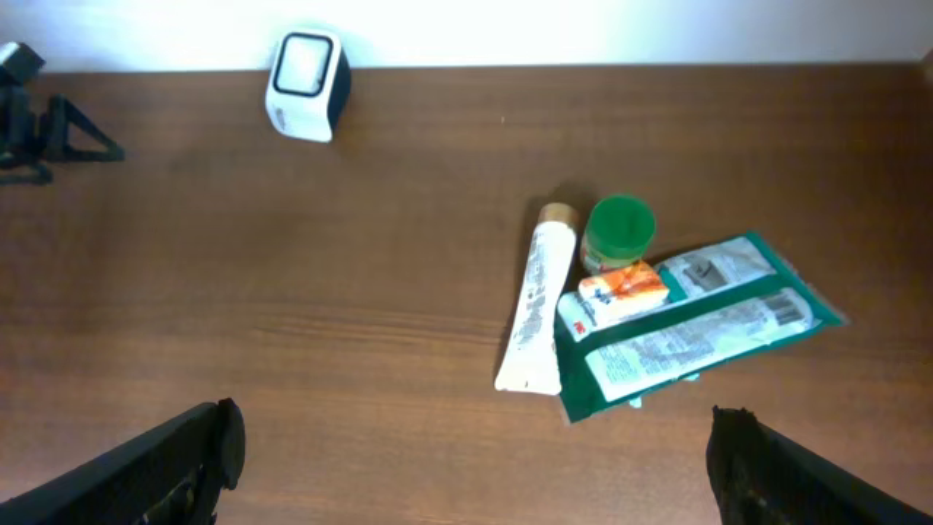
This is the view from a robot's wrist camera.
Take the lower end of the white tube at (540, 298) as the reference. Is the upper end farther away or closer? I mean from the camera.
farther away
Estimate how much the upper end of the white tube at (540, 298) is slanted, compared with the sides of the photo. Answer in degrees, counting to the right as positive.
11
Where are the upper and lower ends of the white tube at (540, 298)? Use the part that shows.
(558, 203) and (521, 395)
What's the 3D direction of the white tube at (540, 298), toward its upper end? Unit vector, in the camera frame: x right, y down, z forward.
(0.23, -0.91, 0.34)
